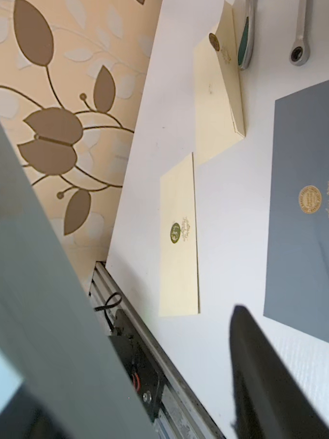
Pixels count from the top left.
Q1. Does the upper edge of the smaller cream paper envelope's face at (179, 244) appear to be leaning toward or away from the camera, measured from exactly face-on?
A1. Away

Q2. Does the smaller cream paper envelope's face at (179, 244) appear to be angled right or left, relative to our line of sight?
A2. Left

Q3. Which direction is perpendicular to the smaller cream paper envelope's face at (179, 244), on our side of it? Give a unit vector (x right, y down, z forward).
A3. (-0.88, -0.14, -0.46)

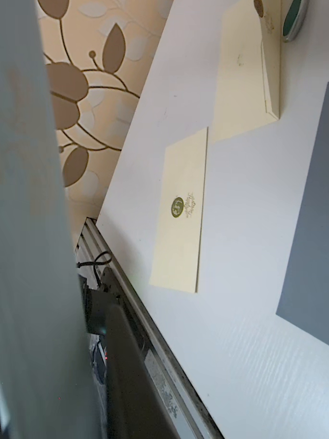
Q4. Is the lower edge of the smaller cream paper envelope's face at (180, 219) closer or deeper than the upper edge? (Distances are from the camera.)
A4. Closer

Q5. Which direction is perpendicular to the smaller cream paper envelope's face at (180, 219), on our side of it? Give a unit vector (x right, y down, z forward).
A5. (-0.83, -0.22, -0.52)

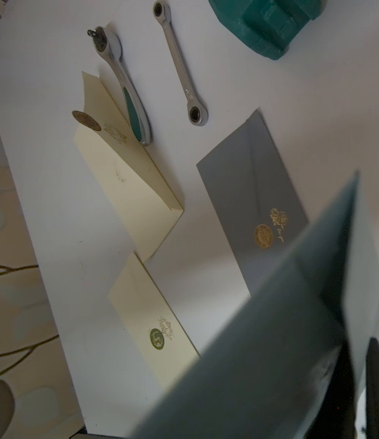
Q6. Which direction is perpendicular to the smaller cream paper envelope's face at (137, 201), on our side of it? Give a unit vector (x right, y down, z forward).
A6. (-0.81, 0.14, -0.57)

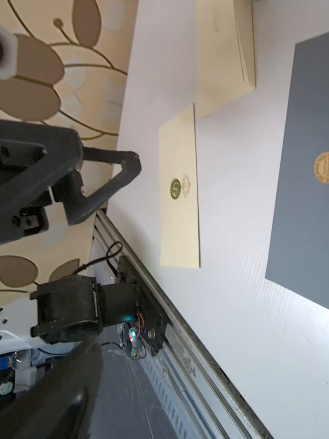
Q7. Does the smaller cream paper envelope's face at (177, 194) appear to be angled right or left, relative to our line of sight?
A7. Left

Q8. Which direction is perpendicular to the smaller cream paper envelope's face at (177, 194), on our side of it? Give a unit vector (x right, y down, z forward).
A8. (-0.88, -0.01, -0.47)

